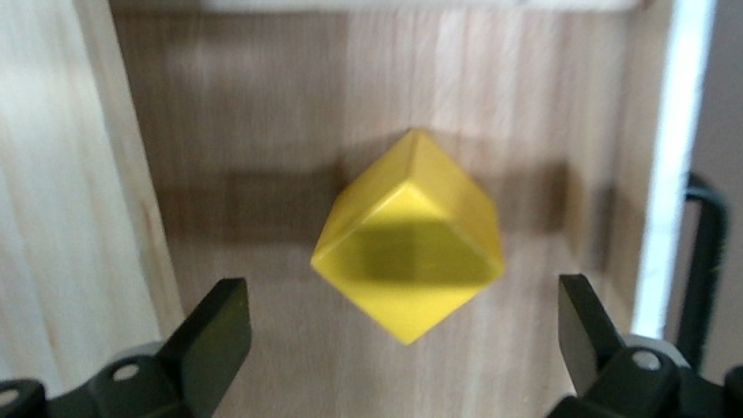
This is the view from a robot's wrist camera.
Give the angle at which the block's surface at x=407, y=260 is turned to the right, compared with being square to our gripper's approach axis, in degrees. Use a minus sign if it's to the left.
-5
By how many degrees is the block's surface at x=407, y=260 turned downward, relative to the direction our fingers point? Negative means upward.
15
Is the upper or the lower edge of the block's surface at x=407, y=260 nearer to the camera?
upper
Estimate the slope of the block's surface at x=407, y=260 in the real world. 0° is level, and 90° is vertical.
5 deg
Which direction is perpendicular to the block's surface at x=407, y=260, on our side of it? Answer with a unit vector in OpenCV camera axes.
[-0.18, 0.55, -0.82]
